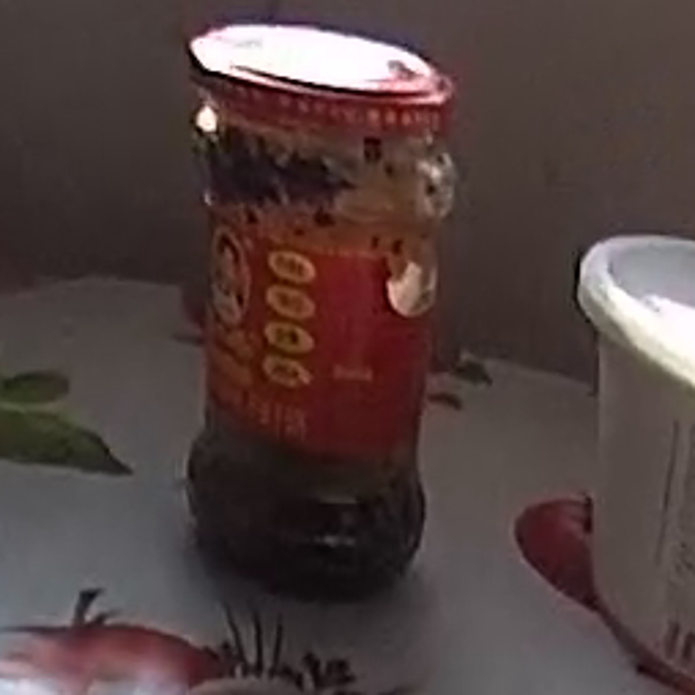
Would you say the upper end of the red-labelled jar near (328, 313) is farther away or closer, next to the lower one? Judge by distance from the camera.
Closer.
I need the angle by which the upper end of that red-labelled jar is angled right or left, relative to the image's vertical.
5° right.
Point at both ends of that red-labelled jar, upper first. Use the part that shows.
(341, 33) and (294, 593)
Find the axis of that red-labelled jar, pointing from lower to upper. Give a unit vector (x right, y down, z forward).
x=0.16, y=-0.91, z=-0.37
